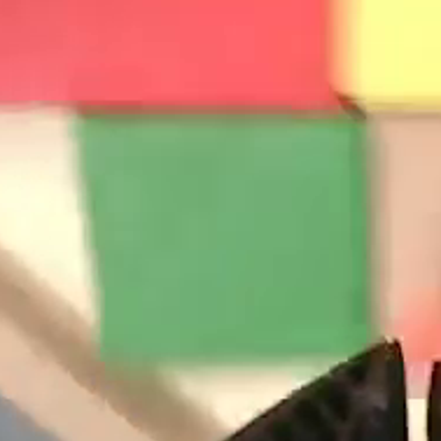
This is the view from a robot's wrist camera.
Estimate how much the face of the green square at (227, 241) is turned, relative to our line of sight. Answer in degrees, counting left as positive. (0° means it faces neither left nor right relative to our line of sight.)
14
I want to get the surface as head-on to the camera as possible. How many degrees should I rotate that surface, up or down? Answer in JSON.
{"turn": "up", "degrees": 22}
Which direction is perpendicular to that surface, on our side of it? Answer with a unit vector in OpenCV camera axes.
x=-0.24, y=0.34, z=-0.91
